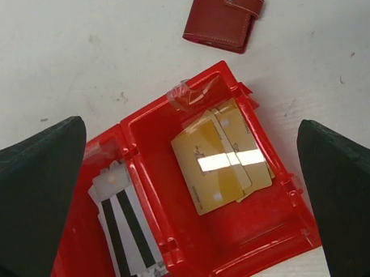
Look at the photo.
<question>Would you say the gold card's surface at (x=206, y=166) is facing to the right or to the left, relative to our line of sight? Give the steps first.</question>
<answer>Normal (right, down, forward): x=-0.34, y=-0.08, z=-0.94
Result: Left</answer>
